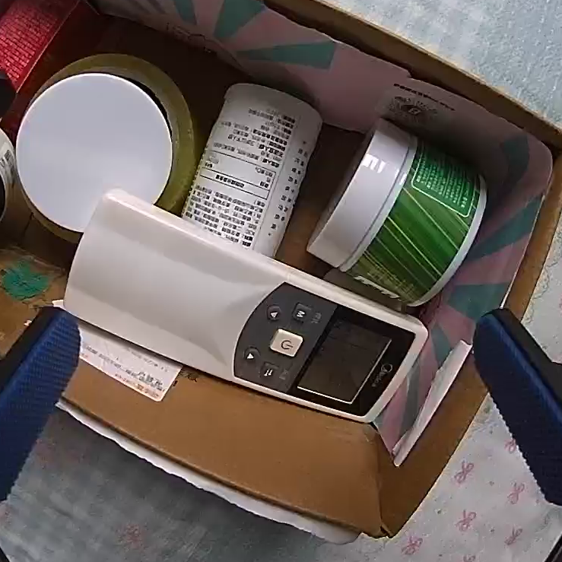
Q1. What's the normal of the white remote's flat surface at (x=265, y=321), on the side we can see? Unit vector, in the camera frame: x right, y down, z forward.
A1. x=0.09, y=0.33, z=-0.94

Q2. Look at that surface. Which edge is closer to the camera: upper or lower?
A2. the upper edge

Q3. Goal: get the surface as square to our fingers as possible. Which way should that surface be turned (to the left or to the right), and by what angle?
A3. turn it to the left by 4 degrees

